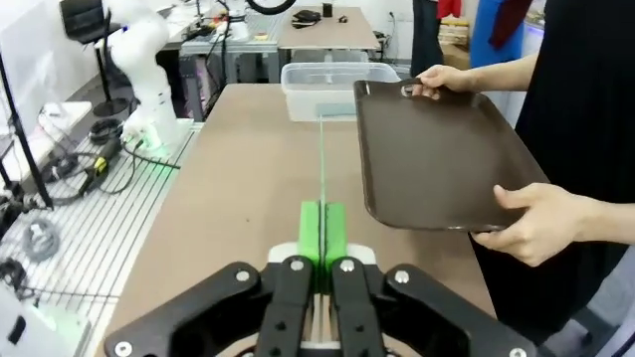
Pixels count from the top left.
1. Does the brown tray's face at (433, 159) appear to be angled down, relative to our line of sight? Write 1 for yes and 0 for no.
0
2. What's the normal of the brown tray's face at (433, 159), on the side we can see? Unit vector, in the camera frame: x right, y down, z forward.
x=0.02, y=-0.78, z=-0.63
